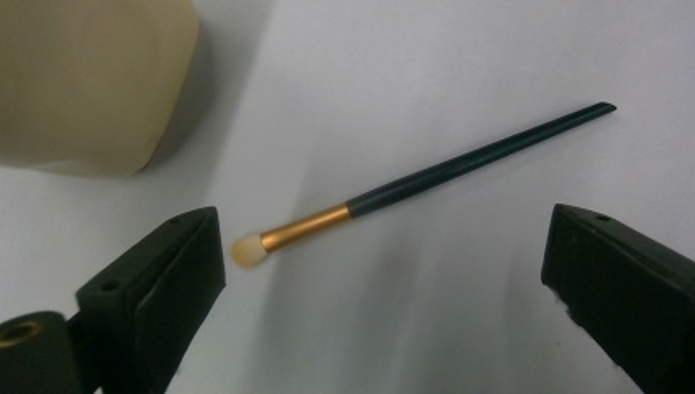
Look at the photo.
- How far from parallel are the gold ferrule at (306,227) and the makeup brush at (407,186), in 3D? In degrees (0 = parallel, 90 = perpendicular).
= 2°
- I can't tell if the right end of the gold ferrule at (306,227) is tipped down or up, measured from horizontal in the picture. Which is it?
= Up
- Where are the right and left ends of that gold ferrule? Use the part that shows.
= (348,210) and (262,244)
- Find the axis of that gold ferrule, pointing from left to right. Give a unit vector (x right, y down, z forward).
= (0.93, -0.36, -0.06)
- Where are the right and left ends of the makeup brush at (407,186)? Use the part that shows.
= (614,104) and (232,256)
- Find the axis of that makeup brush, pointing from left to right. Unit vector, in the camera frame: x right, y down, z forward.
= (0.93, -0.37, -0.03)
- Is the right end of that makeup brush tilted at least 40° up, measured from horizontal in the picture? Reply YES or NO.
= NO
